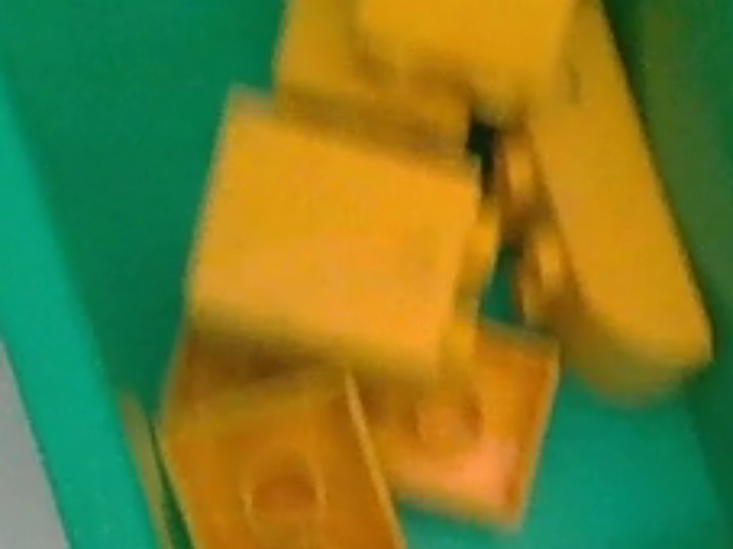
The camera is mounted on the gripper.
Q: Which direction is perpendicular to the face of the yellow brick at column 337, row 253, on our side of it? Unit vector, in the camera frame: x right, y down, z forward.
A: [0.05, -0.28, -0.96]
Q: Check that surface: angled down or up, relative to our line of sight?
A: Up
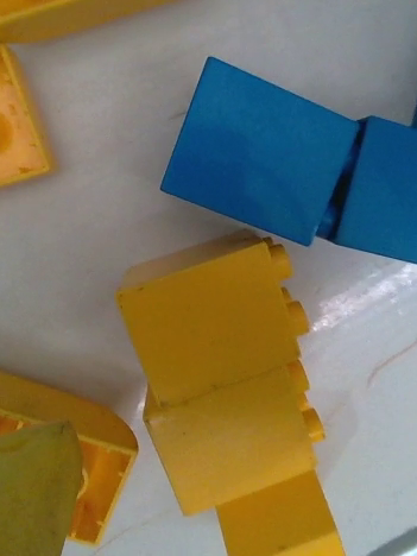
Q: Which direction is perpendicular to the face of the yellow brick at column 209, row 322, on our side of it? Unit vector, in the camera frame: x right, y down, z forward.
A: [0.06, 0.18, -0.98]
